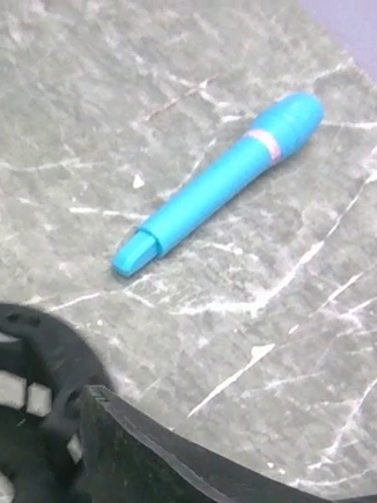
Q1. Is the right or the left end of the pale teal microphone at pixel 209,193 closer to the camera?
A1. left

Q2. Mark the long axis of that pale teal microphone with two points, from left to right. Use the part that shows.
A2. 115,271 and 319,100

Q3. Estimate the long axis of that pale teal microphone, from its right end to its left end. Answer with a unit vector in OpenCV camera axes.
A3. (-0.64, 0.58, -0.50)

